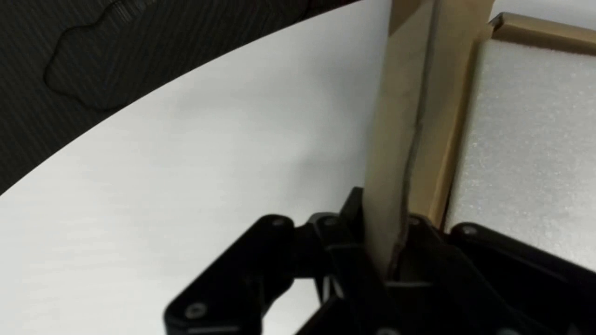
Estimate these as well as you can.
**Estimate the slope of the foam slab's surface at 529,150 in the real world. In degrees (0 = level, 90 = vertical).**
3 deg.

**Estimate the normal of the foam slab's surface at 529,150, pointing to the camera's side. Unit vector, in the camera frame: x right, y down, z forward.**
[-0.08, 0.02, -1.00]

